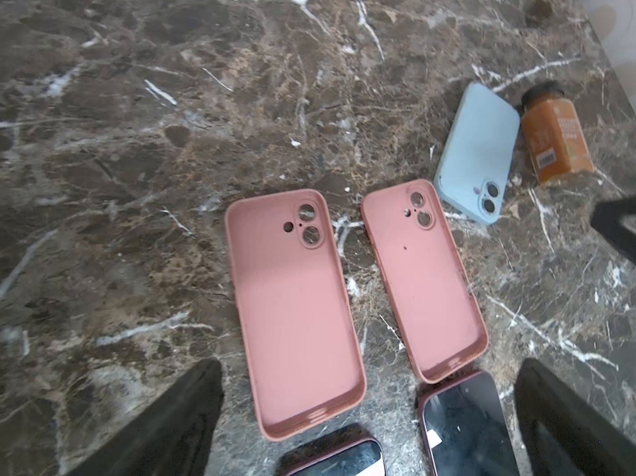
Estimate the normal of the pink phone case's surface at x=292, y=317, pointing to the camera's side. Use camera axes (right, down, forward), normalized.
[0.20, -0.21, -0.96]
